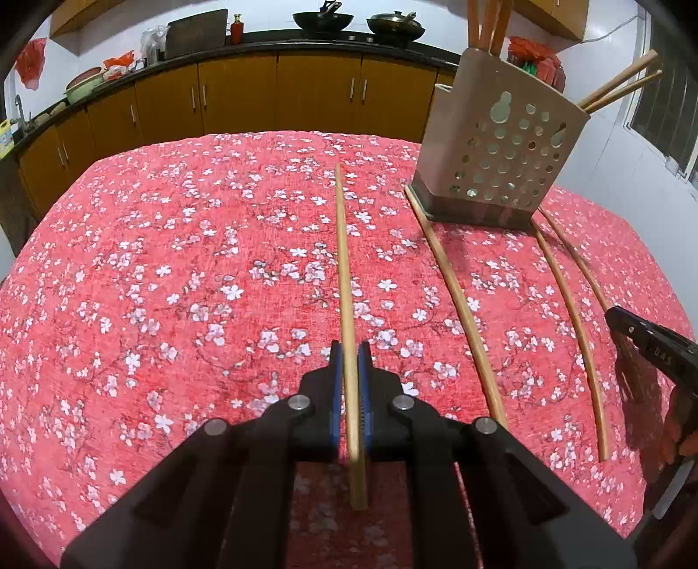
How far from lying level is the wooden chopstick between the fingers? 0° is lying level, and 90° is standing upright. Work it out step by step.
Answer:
Ends: lower 360,509; upper 337,163
Axis, upper to lower (right, down, forward): [0.06, 0.72, -0.69]
Up: [0.12, -0.62, -0.77]
Result: 6 deg
